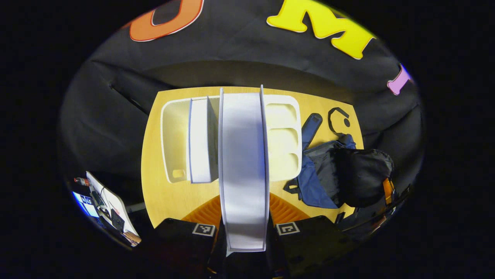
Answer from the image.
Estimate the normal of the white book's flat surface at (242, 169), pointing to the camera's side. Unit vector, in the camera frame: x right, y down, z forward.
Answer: x=0.02, y=-0.22, z=-0.98
